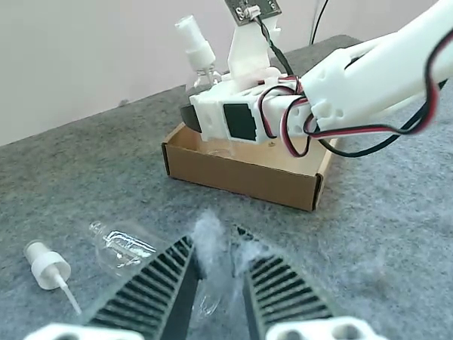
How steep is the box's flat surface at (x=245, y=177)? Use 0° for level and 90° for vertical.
89 deg.
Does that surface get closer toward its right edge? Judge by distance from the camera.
Yes.
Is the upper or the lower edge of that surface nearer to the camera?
Upper.
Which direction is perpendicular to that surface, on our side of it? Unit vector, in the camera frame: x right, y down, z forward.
[-0.39, 0.55, -0.74]
